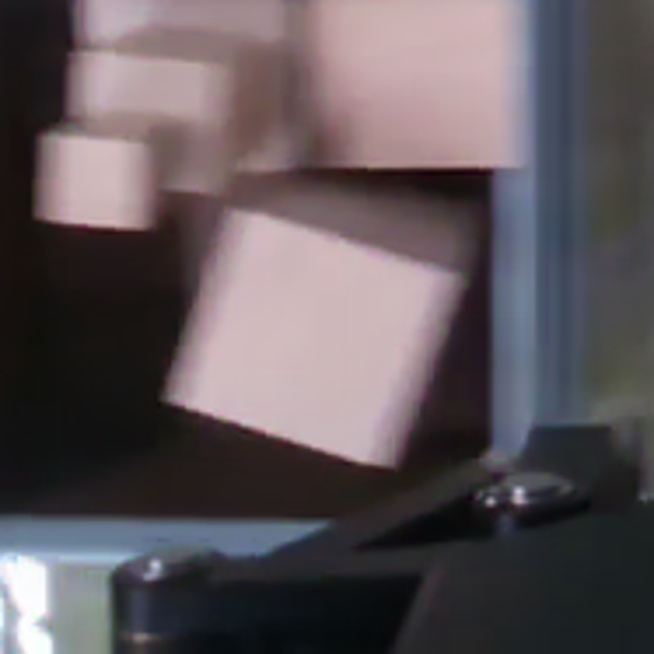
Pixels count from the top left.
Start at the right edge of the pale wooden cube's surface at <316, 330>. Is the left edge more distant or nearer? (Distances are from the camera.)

more distant

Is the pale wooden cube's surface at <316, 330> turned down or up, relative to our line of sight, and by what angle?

down by 23°

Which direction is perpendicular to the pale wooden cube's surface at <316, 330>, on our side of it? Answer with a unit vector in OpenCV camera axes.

x=-0.29, y=0.37, z=-0.88

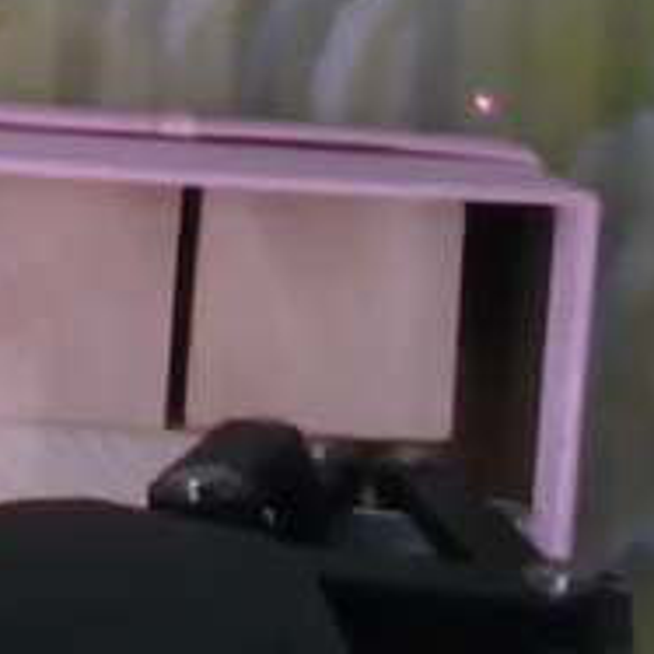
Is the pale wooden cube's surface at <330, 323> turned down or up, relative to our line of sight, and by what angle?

down by 16°

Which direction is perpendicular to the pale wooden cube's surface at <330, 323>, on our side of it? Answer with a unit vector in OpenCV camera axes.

x=0.16, y=0.28, z=-0.95

